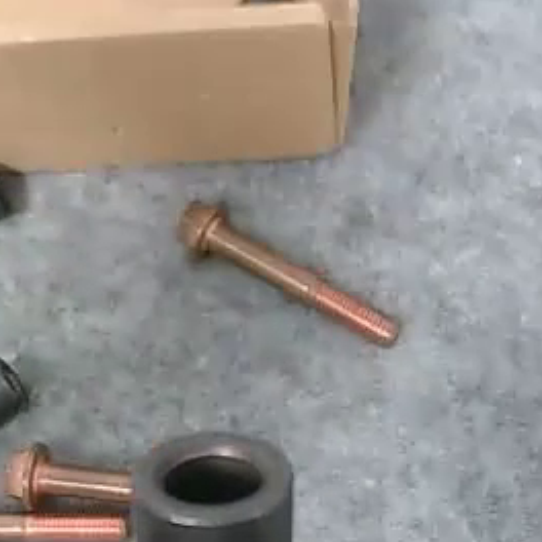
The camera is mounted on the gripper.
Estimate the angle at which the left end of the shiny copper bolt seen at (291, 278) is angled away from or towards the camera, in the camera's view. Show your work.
Ends: left (182, 217); right (398, 338)
Axis, right to left (right, down, forward): (-0.86, -0.47, 0.20)
Result: away from the camera by 10°
